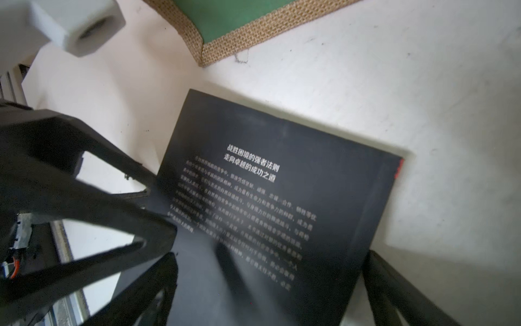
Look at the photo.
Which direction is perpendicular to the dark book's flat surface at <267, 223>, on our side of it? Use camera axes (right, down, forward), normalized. x=-0.39, y=-0.11, z=-0.91
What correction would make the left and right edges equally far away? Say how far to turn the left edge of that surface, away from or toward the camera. Turn it toward the camera by 21 deg.
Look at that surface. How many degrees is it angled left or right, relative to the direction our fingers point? Left by 25 deg.
